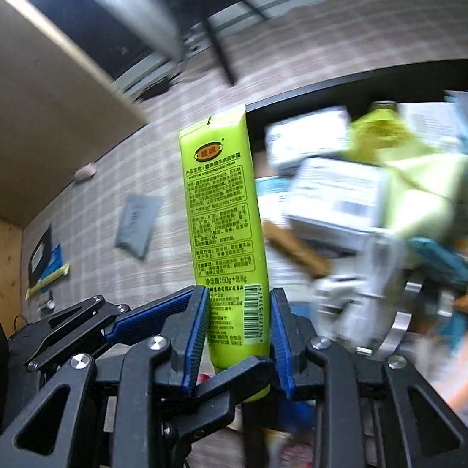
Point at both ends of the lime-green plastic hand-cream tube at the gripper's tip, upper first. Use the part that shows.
(212, 108) and (243, 369)
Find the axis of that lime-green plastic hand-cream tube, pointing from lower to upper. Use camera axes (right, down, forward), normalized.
[-0.12, -0.99, 0.04]
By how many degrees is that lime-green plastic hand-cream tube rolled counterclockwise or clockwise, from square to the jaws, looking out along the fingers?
7 degrees counterclockwise
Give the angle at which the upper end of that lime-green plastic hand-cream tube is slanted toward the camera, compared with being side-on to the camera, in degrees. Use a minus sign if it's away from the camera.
-2
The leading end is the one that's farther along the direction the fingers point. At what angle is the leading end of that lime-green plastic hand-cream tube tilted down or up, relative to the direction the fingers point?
71 degrees up
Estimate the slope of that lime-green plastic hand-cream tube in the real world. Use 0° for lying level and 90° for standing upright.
11 degrees
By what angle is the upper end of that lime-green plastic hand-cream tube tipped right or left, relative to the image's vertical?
7 degrees left
